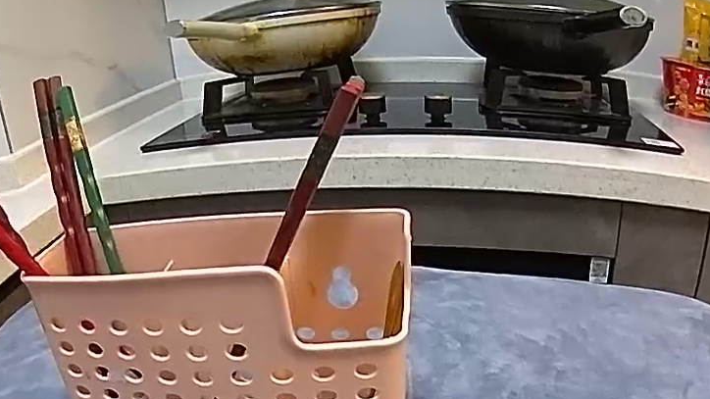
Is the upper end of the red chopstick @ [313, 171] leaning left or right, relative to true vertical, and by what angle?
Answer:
Right by 27 degrees.
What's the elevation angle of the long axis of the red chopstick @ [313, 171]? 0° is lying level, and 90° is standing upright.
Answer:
63 degrees.
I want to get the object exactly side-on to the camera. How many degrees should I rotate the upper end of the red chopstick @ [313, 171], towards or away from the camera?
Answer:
Turn it away from the camera by 18 degrees.
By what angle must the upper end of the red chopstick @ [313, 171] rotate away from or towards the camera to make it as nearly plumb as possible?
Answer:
Turn it away from the camera by 2 degrees.
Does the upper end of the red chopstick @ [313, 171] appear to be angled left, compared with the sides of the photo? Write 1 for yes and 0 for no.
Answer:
0
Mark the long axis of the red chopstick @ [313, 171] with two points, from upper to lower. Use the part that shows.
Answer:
[358, 75] and [271, 268]
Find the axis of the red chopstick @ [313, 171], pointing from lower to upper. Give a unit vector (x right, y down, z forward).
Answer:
[0.41, -0.86, -0.31]
